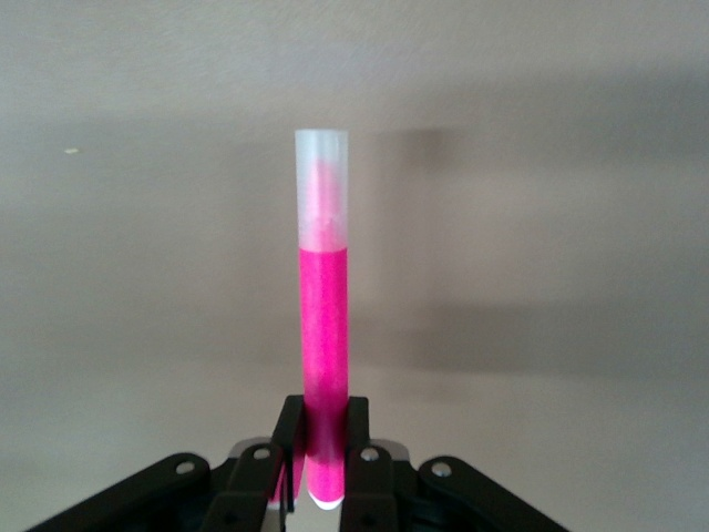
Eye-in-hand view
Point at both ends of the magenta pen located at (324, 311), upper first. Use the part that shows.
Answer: (322, 130) and (327, 508)
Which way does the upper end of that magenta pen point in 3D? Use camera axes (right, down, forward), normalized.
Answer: x=0.01, y=-0.97, z=-0.22
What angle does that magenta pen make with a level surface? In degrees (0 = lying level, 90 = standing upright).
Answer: 11°
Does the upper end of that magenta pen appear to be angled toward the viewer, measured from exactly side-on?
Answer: Yes
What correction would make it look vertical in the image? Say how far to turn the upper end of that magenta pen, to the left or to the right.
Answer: Turn it right by 1°
